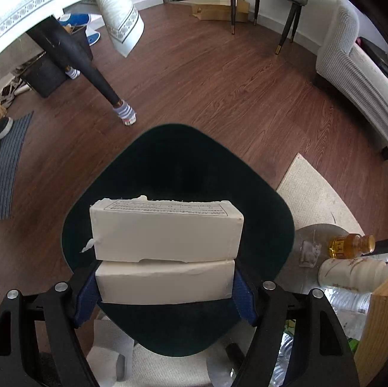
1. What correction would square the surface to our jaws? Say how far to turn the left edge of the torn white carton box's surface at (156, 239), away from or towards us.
turn it towards us by 1 degree
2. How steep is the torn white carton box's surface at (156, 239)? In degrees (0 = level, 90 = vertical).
25 degrees
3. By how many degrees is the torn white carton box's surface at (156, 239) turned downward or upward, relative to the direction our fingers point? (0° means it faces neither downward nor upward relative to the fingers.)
up by 5 degrees
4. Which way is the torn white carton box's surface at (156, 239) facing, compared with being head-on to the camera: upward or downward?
down
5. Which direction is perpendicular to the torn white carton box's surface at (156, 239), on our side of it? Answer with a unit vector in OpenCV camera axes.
[0.15, 0.13, -0.98]
